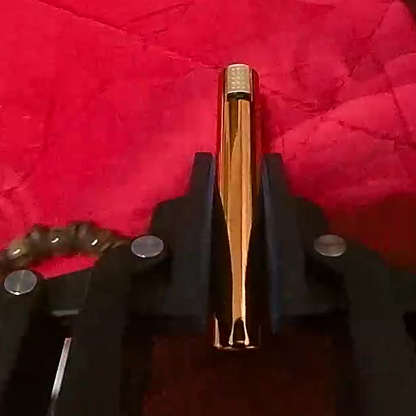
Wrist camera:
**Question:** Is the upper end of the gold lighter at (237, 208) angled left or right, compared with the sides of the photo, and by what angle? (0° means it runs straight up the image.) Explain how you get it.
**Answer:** Ends: upper (237, 64); lower (237, 349)
Result: 0 deg.

